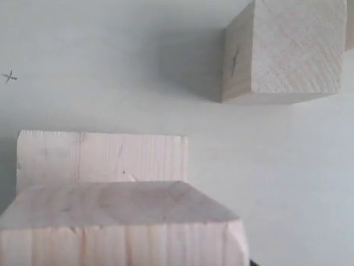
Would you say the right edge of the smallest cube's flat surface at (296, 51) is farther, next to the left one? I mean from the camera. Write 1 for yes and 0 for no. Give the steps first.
Normal (right, down, forward): (0.17, -0.05, -0.98)
Result: 1
